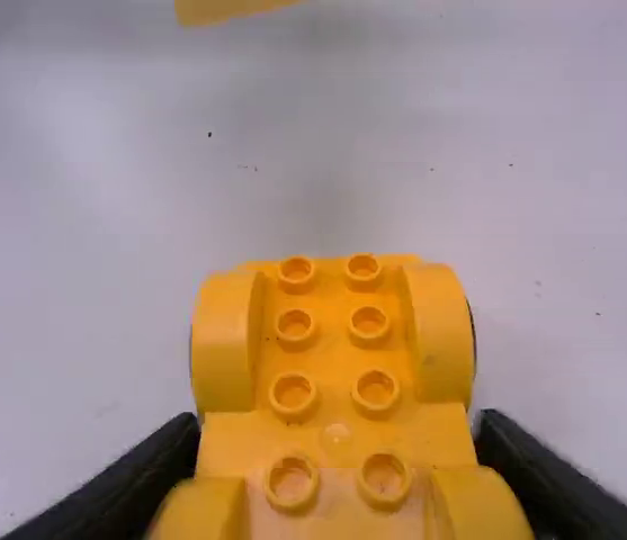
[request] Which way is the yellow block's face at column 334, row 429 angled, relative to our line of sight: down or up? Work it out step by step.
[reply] Normal (right, down, forward): (-0.09, -0.65, -0.75)
Result: Up.
